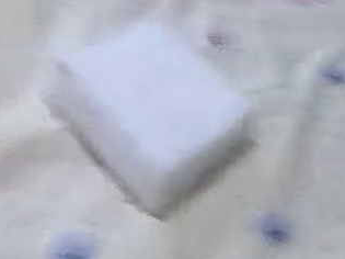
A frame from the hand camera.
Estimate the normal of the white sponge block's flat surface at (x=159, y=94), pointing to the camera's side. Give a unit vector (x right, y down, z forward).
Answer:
(0.29, -0.62, -0.73)
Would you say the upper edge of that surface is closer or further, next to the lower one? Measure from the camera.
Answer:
Further.
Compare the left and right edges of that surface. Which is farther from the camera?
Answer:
The right edge.
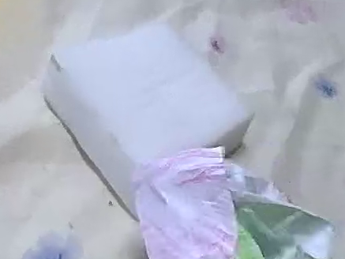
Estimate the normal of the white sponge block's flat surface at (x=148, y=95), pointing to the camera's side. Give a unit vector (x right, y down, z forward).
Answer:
(0.29, -0.60, -0.75)
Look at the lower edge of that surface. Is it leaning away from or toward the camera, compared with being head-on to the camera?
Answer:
Toward the camera.
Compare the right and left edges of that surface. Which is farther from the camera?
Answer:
The right edge.
